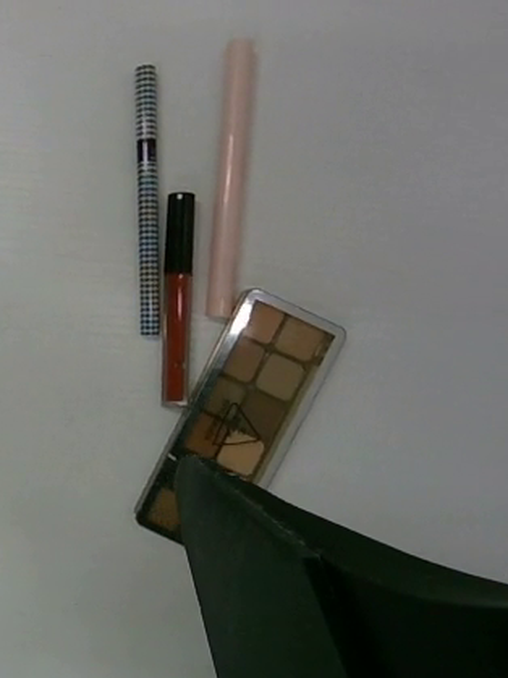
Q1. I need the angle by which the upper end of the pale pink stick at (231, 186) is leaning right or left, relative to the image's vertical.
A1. 4° right.

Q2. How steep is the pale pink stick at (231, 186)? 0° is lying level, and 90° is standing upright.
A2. 1°.

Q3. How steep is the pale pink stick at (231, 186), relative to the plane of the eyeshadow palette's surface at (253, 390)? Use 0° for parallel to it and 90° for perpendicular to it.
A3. 1°.

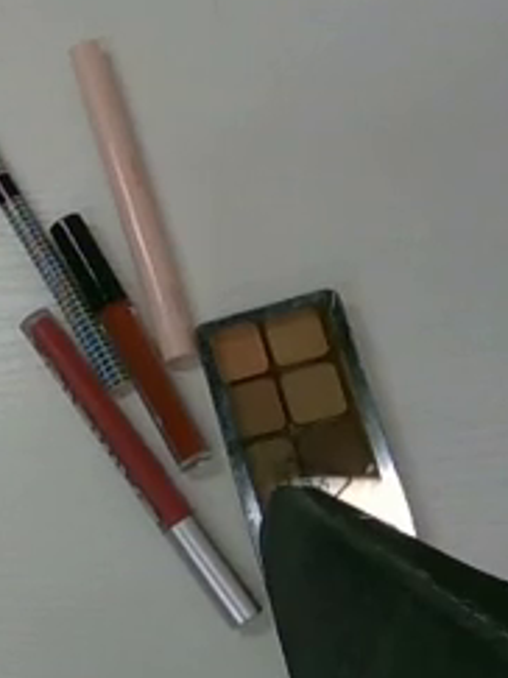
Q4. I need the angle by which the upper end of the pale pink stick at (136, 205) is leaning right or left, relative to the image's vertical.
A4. 18° left.

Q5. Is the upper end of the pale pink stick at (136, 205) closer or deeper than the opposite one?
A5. Deeper.

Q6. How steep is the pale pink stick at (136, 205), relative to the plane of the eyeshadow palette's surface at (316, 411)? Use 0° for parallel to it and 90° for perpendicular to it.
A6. 1°.

